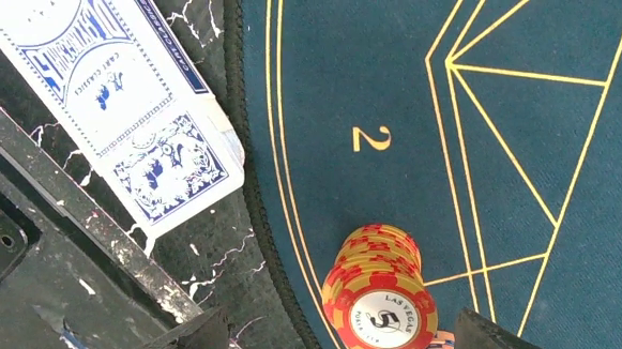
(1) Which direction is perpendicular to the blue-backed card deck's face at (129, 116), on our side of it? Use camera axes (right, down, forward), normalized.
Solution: [-0.26, 0.25, -0.93]
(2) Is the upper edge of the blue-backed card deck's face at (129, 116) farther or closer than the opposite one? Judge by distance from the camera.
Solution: Closer
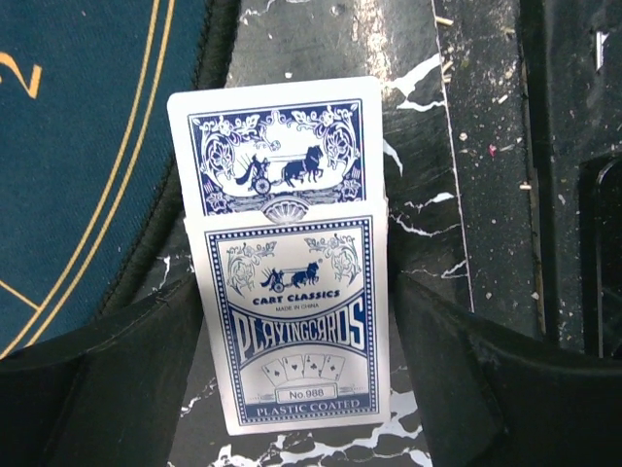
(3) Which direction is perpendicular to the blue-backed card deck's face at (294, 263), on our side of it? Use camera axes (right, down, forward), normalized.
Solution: [0.05, 0.28, -0.96]
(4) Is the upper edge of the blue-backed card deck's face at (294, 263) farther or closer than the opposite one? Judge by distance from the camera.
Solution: Closer
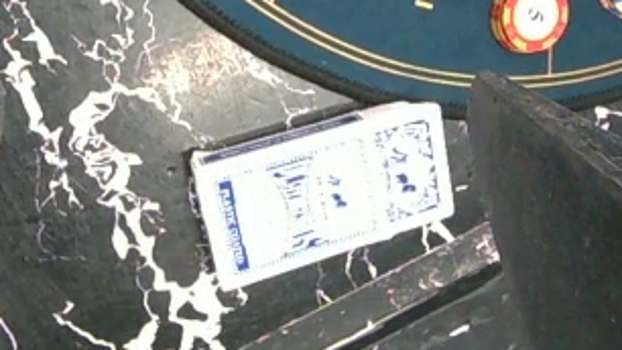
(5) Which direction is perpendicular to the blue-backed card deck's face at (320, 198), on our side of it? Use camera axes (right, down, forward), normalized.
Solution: [0.33, 0.34, -0.88]
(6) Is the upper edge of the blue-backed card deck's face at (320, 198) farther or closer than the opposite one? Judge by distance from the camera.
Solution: Closer
